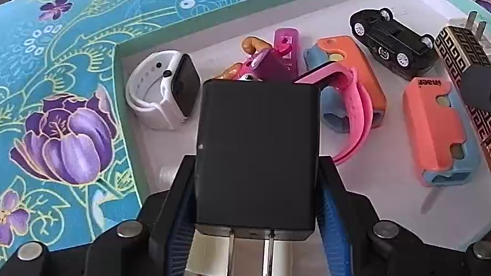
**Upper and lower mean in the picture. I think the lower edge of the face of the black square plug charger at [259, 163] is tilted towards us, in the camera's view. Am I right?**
yes

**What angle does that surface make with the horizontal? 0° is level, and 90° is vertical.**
16 deg

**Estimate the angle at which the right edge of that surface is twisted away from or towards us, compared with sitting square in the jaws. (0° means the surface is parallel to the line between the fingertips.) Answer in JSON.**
{"direction": "towards", "degrees": 3}

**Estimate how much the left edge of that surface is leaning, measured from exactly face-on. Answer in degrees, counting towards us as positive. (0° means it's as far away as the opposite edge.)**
-1

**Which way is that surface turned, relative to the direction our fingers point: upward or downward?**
up

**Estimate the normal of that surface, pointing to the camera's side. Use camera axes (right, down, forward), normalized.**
(-0.05, -0.32, -0.95)

